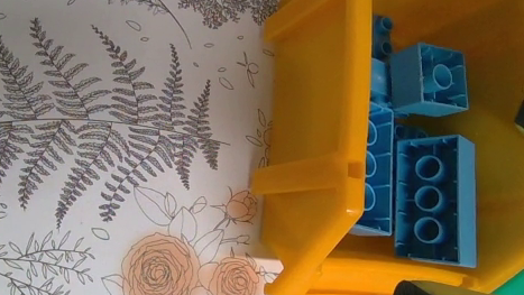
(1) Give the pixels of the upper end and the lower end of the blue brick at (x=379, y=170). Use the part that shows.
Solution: (x=382, y=103) and (x=376, y=237)
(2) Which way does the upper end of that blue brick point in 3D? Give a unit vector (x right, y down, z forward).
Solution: [0.11, -0.95, 0.29]
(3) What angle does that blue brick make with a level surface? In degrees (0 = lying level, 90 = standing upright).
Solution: 2 degrees
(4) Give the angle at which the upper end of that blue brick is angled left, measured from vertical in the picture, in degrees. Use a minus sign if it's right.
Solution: -2
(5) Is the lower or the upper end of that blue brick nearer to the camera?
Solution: the lower end
